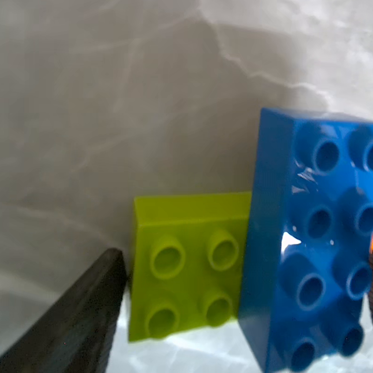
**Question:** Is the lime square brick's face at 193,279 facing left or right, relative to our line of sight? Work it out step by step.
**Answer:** Normal (right, down, forward): x=0.19, y=0.27, z=-0.94
Result: Right

